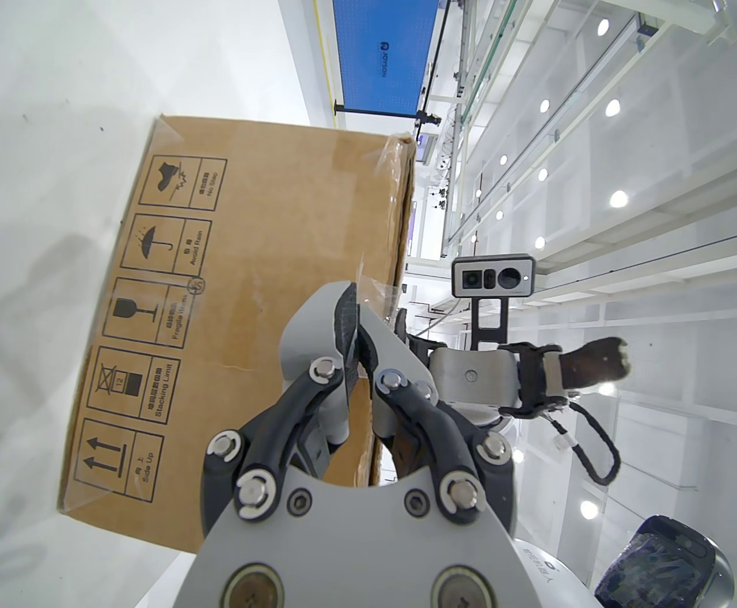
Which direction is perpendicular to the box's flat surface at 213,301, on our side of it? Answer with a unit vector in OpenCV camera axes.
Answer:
[-0.02, -0.18, -0.98]
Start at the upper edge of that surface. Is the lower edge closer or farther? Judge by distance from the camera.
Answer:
Closer
